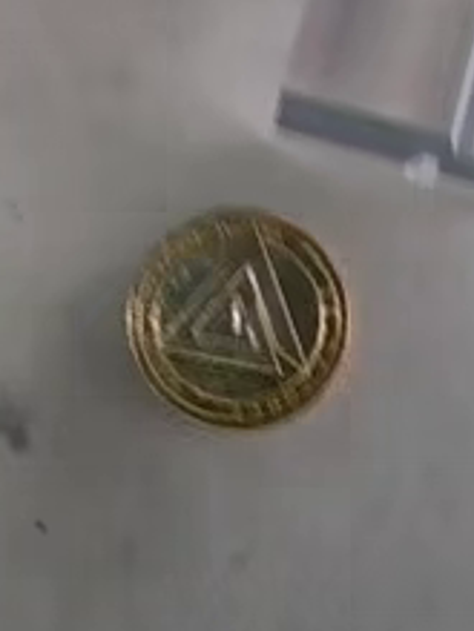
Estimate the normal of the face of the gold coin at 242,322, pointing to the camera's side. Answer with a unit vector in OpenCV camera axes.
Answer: [0.01, -0.12, -0.99]
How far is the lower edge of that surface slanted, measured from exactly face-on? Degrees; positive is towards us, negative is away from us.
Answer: 6
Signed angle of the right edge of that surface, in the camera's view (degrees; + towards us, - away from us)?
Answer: -1
